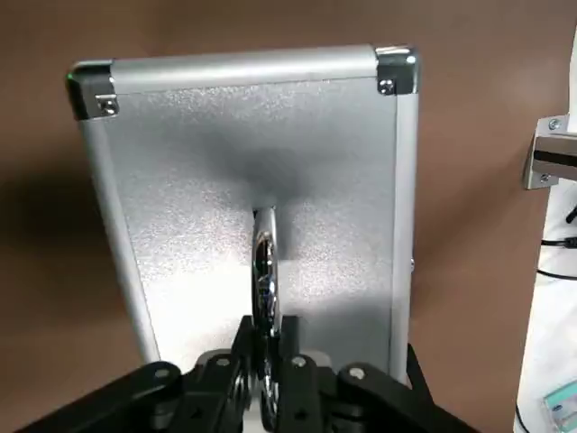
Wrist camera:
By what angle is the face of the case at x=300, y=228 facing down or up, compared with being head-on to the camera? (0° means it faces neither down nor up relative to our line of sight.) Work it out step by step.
Normal (right, down, forward): (0.10, 0.28, -0.95)
Result: 18 deg down
